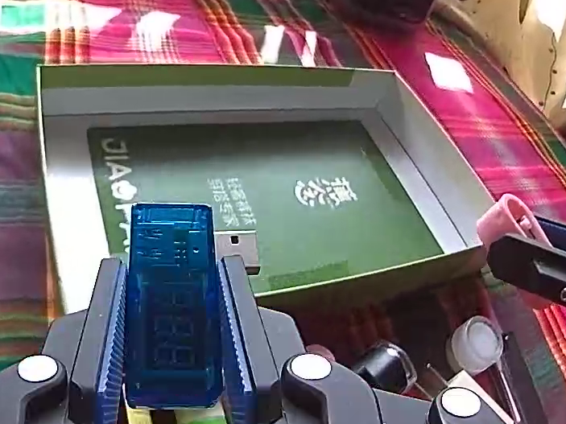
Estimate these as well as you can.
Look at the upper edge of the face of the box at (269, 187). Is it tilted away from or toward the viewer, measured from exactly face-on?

away from the viewer

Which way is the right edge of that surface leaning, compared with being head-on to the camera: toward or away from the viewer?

away from the viewer

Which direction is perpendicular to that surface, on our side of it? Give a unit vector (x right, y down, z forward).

[0.34, -0.61, -0.71]

